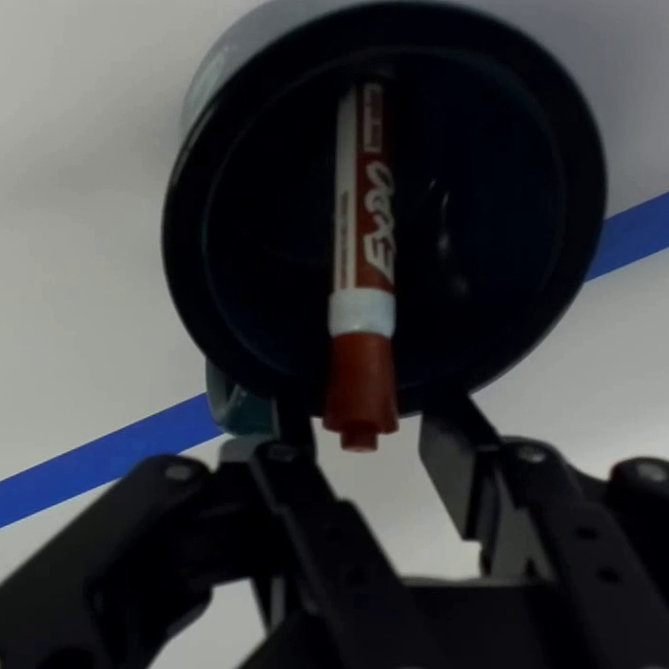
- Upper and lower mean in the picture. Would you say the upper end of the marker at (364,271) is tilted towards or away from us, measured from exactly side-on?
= away from us
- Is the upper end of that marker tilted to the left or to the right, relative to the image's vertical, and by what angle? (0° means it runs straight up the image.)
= 2° to the right
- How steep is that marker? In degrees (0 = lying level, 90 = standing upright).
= 46°
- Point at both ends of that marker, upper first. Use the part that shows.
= (370,81) and (359,451)
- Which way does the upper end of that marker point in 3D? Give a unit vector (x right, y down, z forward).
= x=0.04, y=-0.96, z=0.28
